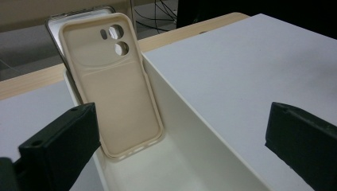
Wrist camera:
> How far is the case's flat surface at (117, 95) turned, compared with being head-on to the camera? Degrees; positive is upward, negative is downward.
-4
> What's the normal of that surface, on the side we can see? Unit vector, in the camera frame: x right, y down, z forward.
[0.37, 0.08, -0.93]
